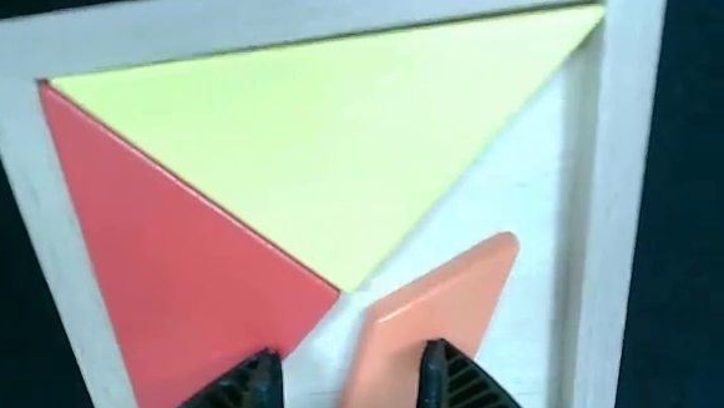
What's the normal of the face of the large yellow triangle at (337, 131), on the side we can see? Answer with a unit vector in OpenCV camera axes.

x=0.08, y=0.25, z=-0.96

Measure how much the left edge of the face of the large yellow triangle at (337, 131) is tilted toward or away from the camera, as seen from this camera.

Toward by 2 degrees.

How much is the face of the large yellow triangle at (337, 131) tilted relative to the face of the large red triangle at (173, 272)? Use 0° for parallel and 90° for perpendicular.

2 degrees.

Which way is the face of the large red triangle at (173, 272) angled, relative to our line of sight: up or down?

Down.

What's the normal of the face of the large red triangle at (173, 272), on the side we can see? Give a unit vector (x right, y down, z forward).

x=0.07, y=0.28, z=-0.96

